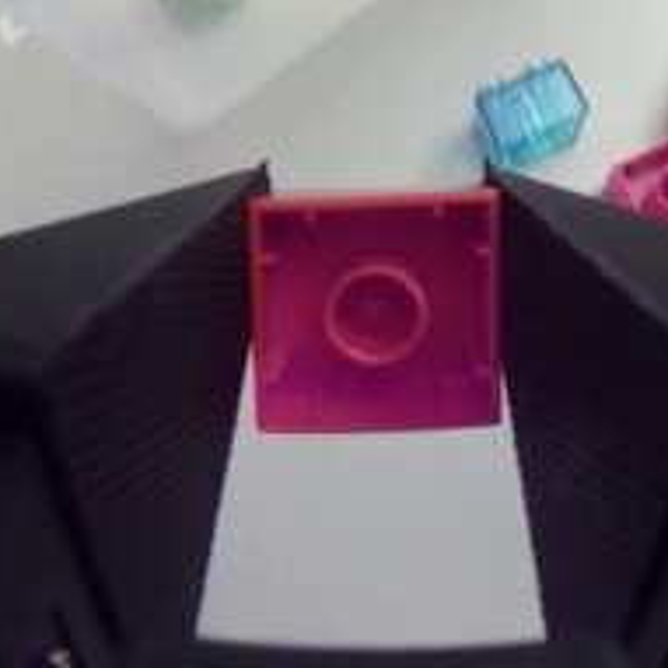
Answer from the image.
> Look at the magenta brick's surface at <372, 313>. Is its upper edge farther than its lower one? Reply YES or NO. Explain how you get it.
Normal (right, down, forward): x=0.02, y=0.41, z=-0.91
Result: NO
